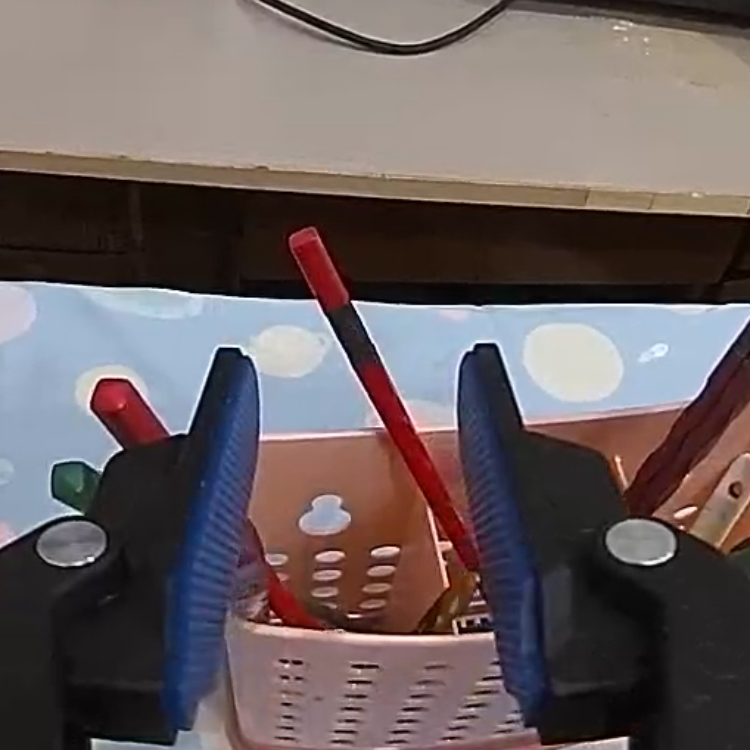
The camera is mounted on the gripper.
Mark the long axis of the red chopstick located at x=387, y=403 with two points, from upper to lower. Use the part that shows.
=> x=299, y=230 and x=478, y=573
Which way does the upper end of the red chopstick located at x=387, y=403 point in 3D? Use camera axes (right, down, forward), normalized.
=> (-0.37, -0.73, -0.57)
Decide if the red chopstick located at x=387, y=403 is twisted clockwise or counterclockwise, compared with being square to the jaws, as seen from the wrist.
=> counterclockwise
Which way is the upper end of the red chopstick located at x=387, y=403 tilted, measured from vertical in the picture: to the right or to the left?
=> to the left
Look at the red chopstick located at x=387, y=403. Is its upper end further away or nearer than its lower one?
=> nearer
